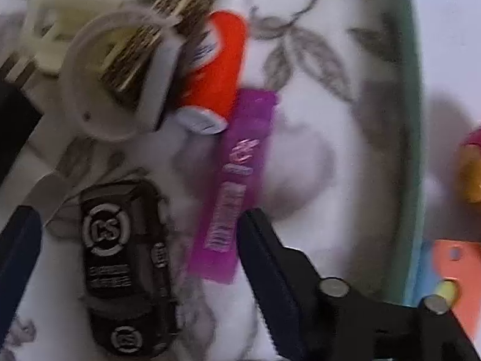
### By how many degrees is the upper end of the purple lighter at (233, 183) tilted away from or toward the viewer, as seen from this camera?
12 deg away

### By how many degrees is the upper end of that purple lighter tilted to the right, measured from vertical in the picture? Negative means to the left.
17

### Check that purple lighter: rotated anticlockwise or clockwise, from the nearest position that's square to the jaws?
clockwise

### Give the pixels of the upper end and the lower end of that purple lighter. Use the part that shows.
(259, 88) and (202, 277)

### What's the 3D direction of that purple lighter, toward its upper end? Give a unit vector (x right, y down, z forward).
x=0.27, y=-0.94, z=0.21

